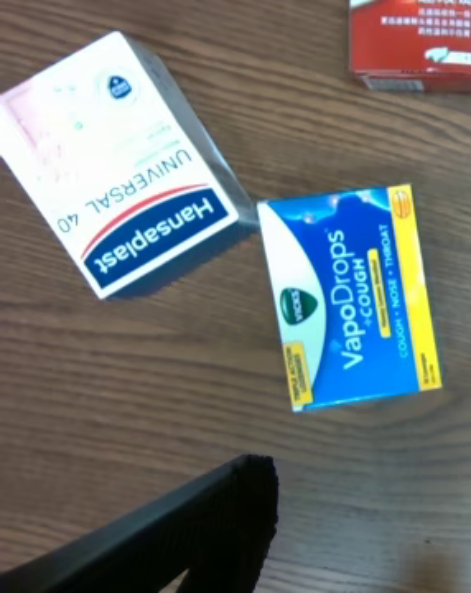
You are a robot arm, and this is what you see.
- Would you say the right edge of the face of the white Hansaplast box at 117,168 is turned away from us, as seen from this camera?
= no
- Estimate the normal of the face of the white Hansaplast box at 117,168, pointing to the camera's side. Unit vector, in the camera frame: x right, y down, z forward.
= [-0.41, 0.05, -0.91]
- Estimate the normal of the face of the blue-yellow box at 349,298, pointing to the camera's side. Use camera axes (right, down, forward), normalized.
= [-0.36, 0.03, -0.93]
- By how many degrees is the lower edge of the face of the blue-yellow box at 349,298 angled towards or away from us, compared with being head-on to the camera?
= away by 2°
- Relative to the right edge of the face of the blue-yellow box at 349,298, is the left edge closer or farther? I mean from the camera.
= farther
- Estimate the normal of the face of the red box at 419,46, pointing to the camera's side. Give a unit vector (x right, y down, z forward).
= [-0.42, 0.07, -0.90]
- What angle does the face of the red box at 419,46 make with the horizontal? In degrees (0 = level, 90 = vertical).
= 3°
